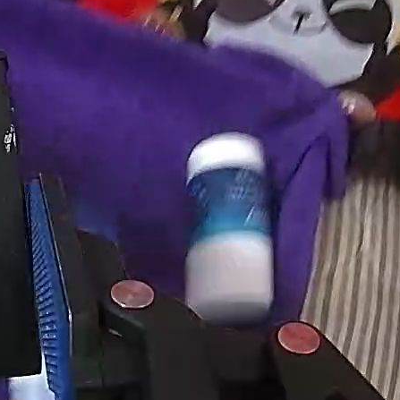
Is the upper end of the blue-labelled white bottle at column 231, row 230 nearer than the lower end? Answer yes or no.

no

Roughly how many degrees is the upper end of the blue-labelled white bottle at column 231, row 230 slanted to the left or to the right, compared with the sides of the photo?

0 degrees

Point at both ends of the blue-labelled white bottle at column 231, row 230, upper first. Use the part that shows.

column 228, row 134 and column 228, row 325

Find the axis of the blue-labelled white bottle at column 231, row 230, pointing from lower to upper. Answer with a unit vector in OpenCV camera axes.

x=0.00, y=-0.87, z=0.49

